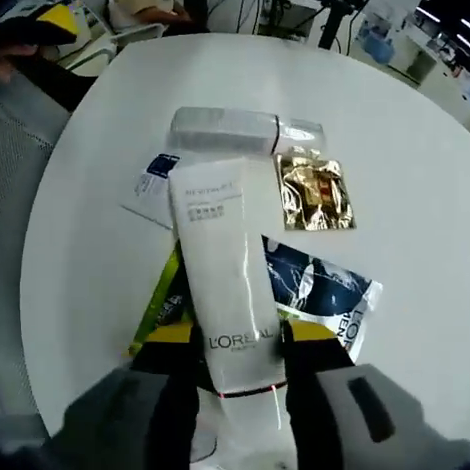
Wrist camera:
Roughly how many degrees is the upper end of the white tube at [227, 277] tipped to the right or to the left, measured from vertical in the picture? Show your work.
Ends: upper [205, 162]; lower [253, 390]
Result: 12 degrees to the left
